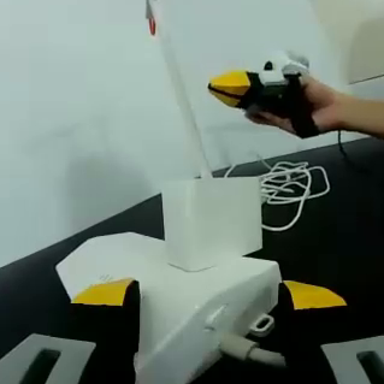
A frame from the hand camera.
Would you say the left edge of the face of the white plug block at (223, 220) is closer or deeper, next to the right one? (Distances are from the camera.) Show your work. Normal (right, down, forward): [0.60, 0.01, -0.80]
Result: closer
